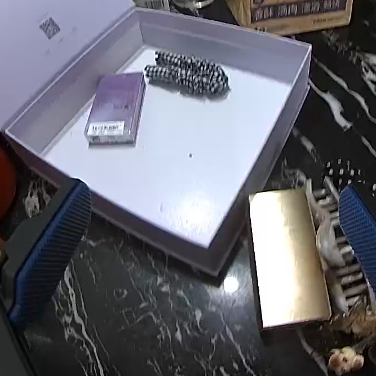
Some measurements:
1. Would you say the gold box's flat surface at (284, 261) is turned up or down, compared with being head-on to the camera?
Up.
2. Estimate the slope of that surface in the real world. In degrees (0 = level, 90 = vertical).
1°.
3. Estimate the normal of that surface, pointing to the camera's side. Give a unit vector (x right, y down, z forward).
(-0.13, -0.49, -0.86)
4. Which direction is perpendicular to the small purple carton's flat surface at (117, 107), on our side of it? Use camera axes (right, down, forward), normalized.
(-0.12, -0.49, -0.86)
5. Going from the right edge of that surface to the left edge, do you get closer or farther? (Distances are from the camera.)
Farther.
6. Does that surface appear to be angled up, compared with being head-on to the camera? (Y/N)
Y
